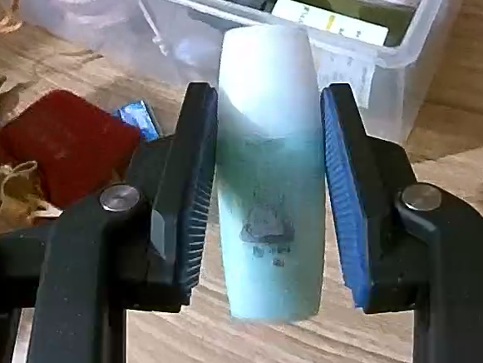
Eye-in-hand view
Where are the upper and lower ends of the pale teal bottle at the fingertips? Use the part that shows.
270,25 and 276,322
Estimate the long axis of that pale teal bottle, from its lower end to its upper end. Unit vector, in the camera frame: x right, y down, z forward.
[-0.01, -1.00, 0.03]
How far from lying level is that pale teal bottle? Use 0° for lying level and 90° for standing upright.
26 degrees
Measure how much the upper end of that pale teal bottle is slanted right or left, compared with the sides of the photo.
left by 1 degree
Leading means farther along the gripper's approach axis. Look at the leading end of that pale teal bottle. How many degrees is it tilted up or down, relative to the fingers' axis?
up by 50 degrees
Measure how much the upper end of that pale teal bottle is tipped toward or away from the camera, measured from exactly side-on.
away by 3 degrees
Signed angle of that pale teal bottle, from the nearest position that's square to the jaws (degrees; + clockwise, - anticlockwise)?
-1
